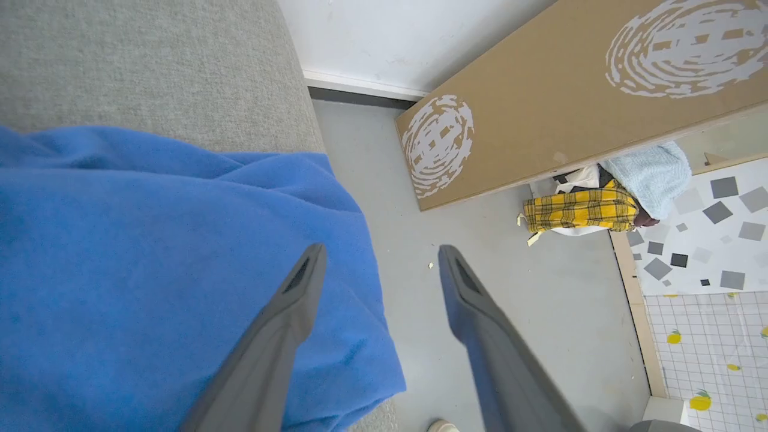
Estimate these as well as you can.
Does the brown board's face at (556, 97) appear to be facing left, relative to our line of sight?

Yes

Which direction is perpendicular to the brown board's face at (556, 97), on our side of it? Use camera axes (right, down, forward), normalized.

(-0.75, 0.11, -0.65)

